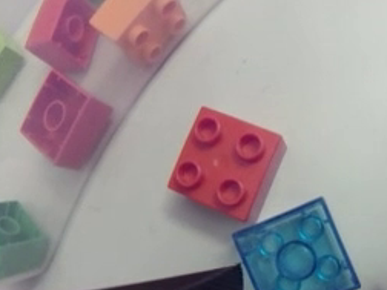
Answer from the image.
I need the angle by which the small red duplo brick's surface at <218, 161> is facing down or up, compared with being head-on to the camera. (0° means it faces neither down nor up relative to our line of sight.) 8 degrees up
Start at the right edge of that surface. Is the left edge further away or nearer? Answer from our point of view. further away
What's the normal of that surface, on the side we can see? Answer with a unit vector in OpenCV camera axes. x=-0.33, y=-0.19, z=-0.93
